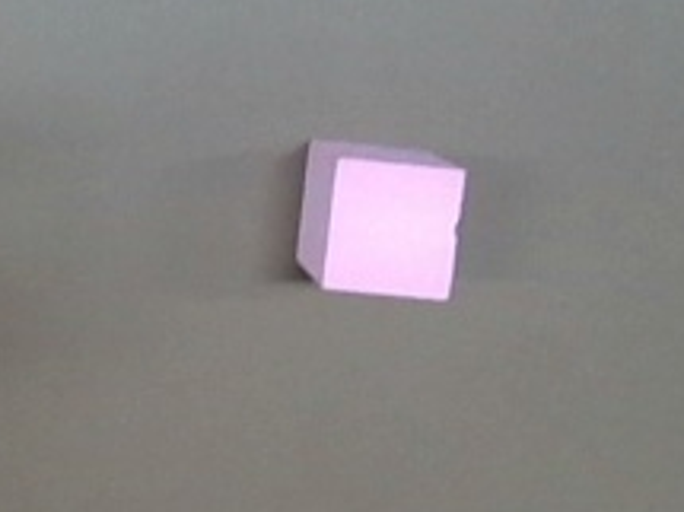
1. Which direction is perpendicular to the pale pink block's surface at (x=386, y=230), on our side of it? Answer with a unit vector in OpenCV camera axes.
x=0.22, y=0.21, z=-0.95
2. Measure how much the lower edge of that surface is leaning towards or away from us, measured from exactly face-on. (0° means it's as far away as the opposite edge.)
away by 11 degrees
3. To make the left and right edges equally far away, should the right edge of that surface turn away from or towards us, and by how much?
turn it towards us by 15 degrees
